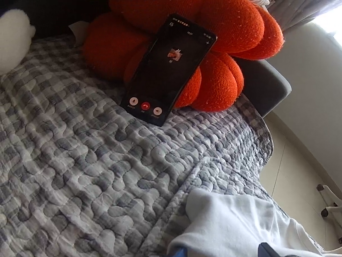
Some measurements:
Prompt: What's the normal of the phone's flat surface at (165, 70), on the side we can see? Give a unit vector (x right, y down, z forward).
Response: x=0.01, y=0.40, z=-0.92

